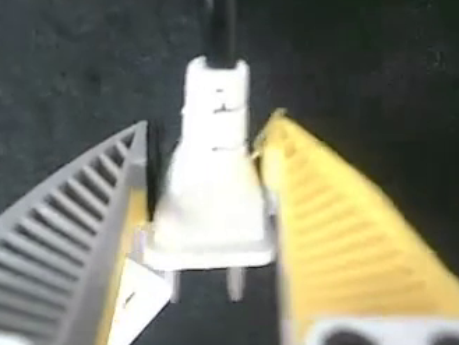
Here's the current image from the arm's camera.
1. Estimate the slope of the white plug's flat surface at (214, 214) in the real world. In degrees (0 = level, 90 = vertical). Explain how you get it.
Normal (right, down, forward): [0.07, 0.18, -0.98]
Up: [0.09, 0.47, -0.88]
Result: 18°
